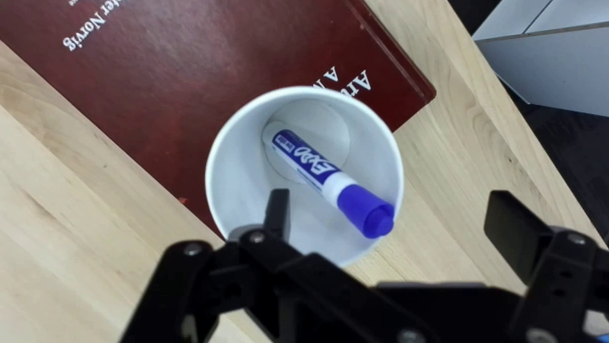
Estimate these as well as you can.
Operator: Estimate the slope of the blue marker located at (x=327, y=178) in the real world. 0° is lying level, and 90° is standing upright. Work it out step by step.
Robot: Ends: left (x=266, y=126); right (x=389, y=232)
Axis, right to left (right, down, forward): [-0.46, -0.43, 0.78]
Up: [0.01, 0.27, -0.96]
Result: 60°
